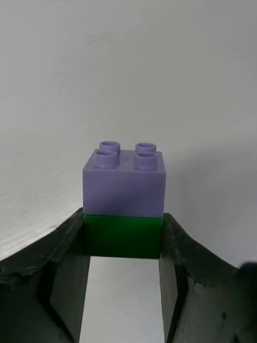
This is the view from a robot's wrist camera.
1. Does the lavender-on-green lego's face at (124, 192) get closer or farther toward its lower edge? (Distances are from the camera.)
Farther
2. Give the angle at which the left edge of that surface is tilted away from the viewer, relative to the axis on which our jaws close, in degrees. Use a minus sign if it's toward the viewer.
0
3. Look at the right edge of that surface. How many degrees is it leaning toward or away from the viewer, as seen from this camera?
Toward the viewer by 3 degrees
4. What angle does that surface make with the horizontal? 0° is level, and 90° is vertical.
25 degrees
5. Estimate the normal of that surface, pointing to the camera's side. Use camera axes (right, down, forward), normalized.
[-0.03, 0.27, -0.96]
